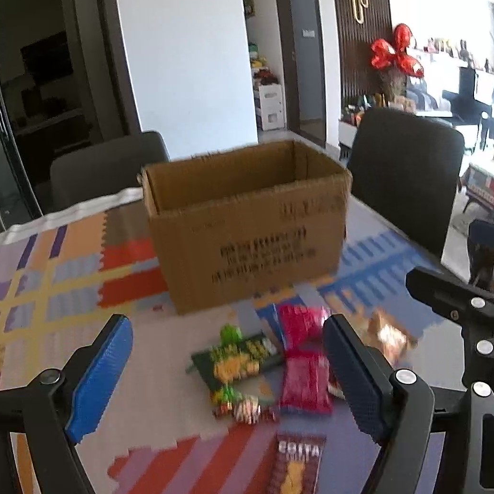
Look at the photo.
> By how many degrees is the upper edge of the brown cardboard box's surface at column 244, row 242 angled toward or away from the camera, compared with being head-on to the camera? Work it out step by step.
Normal (right, down, forward): [0.30, 0.59, -0.75]
Result: Toward by 37 deg
